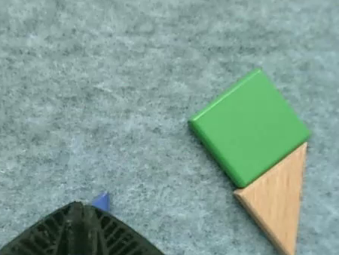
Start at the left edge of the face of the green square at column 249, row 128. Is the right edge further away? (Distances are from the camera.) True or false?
True.

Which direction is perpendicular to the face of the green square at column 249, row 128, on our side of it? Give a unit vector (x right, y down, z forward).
[0.18, -0.09, -0.98]

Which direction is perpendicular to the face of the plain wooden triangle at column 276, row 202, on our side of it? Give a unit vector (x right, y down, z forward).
[0.19, -0.08, -0.98]

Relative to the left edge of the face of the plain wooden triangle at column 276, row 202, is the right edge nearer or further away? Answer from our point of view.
Further away.

